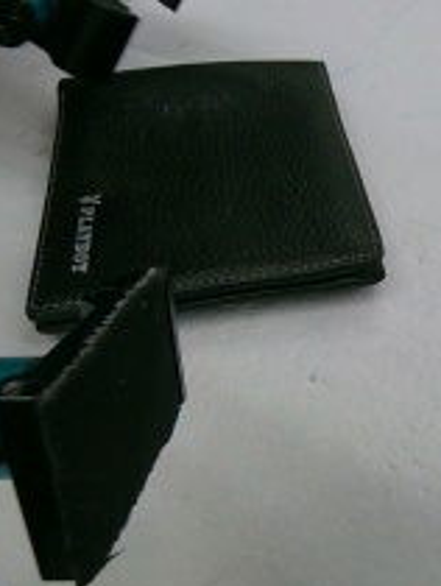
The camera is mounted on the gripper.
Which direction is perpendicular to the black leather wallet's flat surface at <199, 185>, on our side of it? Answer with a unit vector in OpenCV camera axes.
[-0.16, -0.65, -0.74]

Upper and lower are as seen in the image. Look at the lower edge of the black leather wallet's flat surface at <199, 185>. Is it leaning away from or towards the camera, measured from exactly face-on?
Towards.

